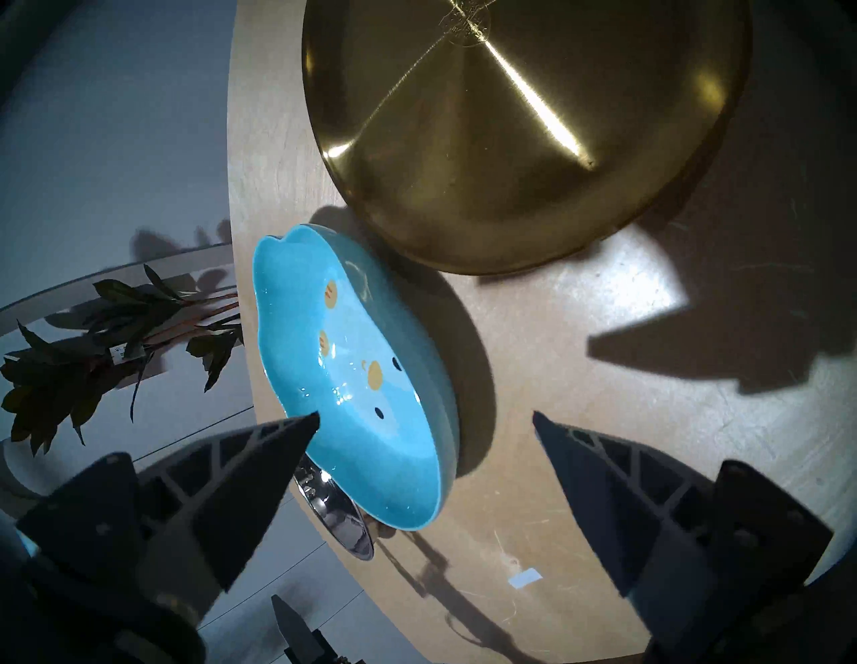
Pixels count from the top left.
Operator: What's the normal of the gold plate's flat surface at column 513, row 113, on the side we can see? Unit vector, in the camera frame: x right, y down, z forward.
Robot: [-0.66, 0.31, -0.69]
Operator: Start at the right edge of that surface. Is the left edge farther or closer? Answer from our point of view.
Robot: Farther
